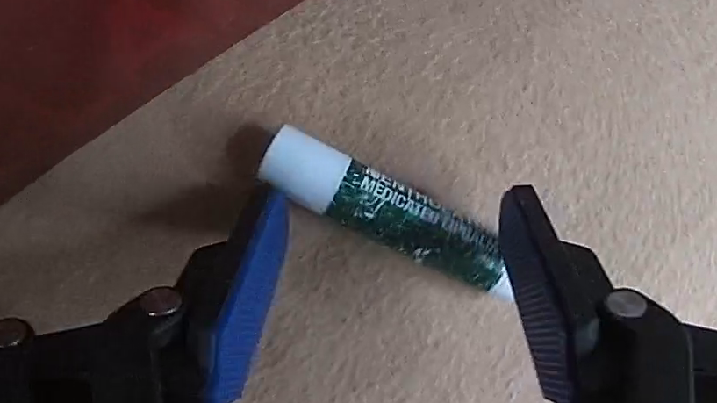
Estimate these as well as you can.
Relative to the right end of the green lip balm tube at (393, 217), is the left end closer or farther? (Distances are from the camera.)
closer

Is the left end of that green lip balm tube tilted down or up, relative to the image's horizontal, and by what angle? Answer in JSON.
{"direction": "up", "degrees": 28}

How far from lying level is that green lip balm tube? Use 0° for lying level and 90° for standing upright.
1 degree

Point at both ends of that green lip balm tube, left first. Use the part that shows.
(264, 147) and (524, 282)

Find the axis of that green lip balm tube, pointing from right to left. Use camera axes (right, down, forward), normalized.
x=-0.88, y=-0.47, z=-0.09

